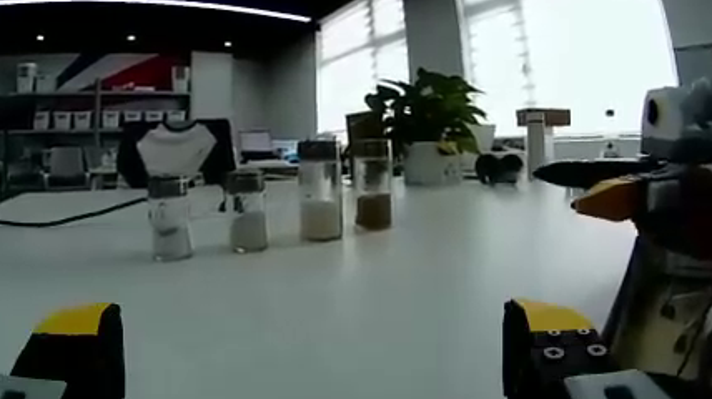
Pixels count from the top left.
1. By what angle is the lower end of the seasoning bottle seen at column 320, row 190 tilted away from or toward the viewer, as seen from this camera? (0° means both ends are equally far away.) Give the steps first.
Ends: lower column 322, row 239; upper column 318, row 140
Axis, upper to lower (right, down, forward): [0.04, 0.99, 0.16]
Result: away by 8 degrees
